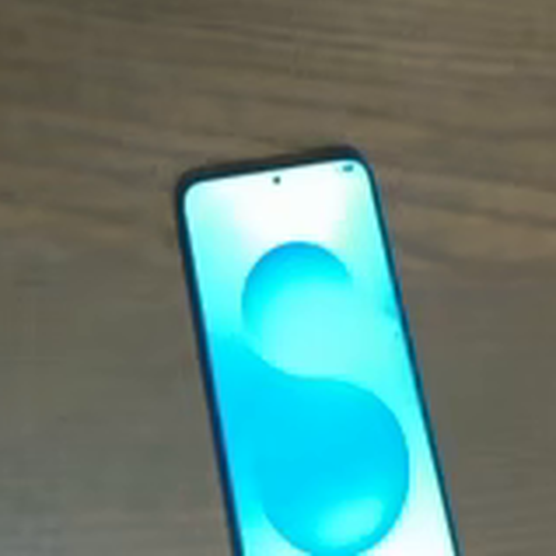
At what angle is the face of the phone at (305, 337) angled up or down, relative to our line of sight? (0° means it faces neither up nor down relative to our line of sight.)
Up by 5°
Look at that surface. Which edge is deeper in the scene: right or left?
Right
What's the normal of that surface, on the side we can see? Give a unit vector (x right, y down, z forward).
(0.27, -0.13, -0.95)
